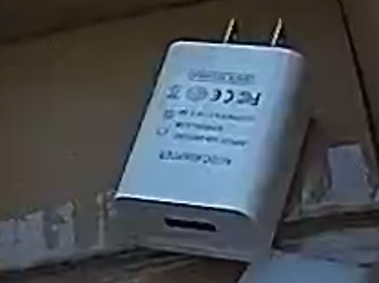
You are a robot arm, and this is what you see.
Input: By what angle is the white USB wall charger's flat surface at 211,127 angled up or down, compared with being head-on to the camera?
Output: up by 36 degrees
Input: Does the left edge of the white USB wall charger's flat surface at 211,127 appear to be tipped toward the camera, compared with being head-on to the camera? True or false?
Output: false
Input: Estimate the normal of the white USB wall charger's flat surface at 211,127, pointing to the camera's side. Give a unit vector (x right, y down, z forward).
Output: [-0.25, -0.56, -0.79]
